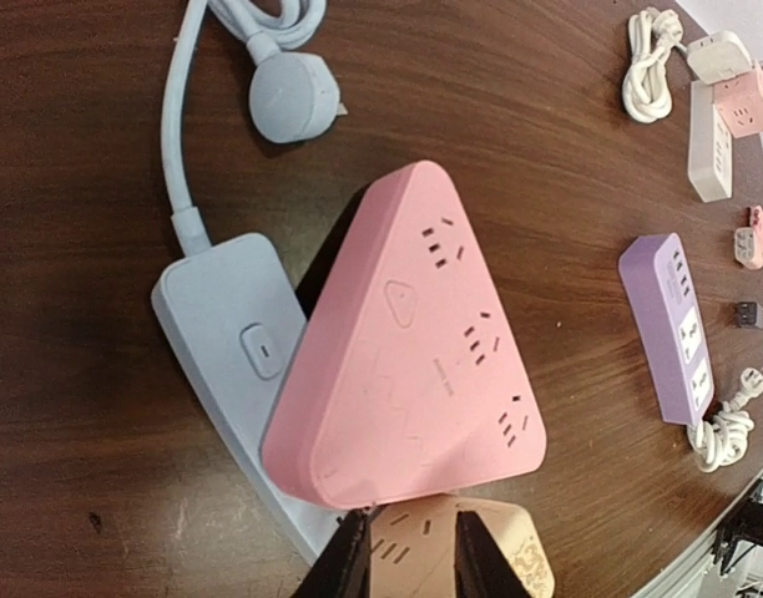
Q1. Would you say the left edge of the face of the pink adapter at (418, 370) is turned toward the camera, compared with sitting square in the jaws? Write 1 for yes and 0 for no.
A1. 1

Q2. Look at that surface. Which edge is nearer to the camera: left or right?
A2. left

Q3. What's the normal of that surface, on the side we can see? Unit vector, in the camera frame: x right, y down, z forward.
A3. [0.65, -0.18, -0.73]

